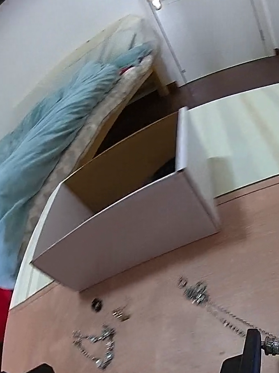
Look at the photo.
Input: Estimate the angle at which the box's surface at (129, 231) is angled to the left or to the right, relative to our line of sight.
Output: to the left by 5°
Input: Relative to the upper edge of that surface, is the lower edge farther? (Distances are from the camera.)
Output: yes
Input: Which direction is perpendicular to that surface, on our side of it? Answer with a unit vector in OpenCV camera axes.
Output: (-0.07, 0.62, -0.78)
